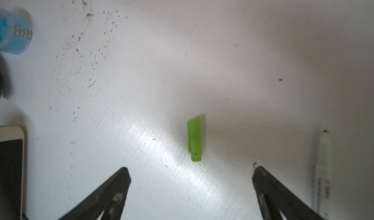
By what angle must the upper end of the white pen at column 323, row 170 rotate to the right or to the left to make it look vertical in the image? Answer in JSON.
{"turn": "left", "degrees": 4}
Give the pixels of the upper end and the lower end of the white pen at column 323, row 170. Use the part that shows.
column 325, row 130 and column 320, row 216
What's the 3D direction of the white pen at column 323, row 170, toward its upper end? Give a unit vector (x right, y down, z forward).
[0.07, -0.99, -0.07]
